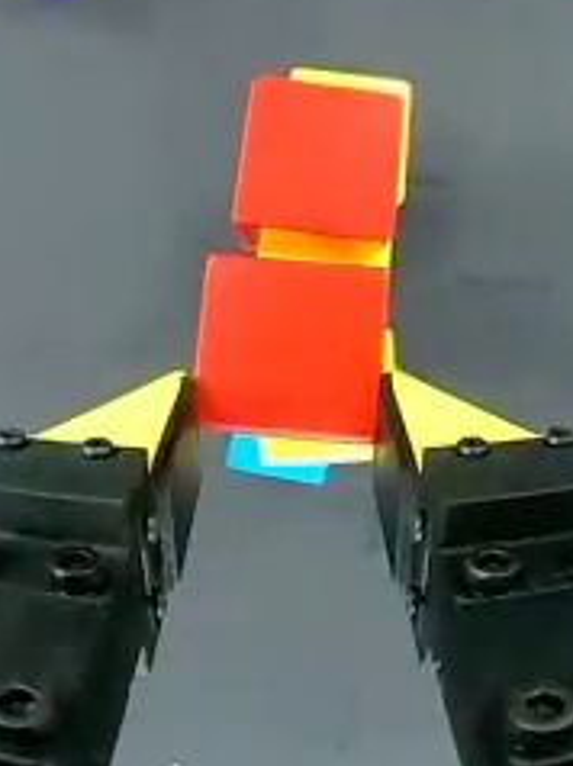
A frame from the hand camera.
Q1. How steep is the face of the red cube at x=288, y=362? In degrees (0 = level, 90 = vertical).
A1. 9°

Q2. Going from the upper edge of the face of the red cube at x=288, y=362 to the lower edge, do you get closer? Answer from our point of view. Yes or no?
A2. yes

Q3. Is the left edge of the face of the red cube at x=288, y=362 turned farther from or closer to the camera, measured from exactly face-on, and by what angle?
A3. closer by 1°

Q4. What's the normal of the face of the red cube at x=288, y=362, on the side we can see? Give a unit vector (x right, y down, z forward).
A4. (0.02, -0.13, -0.99)

